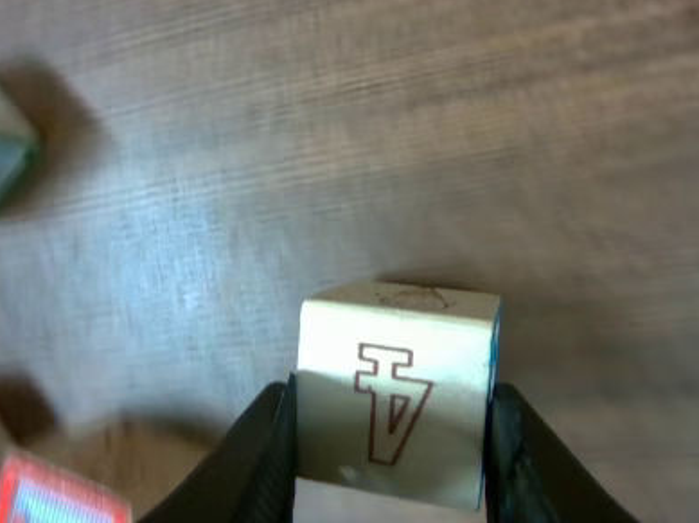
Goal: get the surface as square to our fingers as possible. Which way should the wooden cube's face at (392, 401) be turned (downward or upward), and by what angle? turn it 24 degrees downward
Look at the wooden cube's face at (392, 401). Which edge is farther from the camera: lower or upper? the lower edge
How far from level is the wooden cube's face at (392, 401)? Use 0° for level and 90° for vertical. 5 degrees
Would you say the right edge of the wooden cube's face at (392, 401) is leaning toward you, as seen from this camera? yes
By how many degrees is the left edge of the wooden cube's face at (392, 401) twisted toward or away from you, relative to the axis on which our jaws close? 11 degrees away from me
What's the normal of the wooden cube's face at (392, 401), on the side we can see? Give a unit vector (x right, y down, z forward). x=-0.26, y=0.12, z=-0.96
